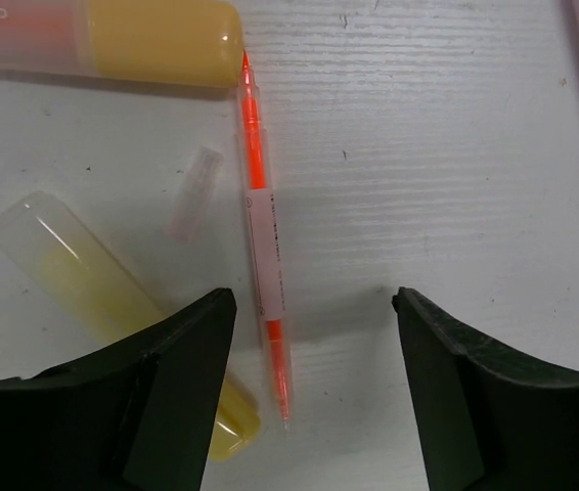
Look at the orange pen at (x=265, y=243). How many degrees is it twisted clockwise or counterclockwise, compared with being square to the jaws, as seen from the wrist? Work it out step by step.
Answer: Ends: upper (x=243, y=53); lower (x=287, y=427)
Axis, lower to upper (right, down, forward): x=-0.10, y=-0.97, z=-0.24
Fingers: x=0.06, y=-0.77, z=0.64
Result: 5 degrees CCW.
